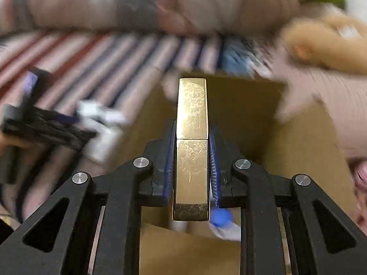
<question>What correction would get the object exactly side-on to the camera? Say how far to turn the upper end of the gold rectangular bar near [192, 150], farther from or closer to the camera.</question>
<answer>turn it closer to the camera by 23°</answer>
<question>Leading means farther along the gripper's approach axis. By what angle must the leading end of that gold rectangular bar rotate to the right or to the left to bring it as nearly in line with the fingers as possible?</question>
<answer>turn it to the left by 1°</answer>
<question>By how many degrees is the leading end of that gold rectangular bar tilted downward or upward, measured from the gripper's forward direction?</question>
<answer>upward by 34°</answer>
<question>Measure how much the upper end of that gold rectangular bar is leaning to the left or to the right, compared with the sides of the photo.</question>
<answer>to the right by 1°</answer>
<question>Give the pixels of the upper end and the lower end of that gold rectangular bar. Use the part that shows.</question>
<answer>[193, 78] and [191, 220]</answer>
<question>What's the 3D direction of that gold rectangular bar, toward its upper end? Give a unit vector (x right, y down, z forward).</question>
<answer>x=0.03, y=-0.92, z=0.40</answer>
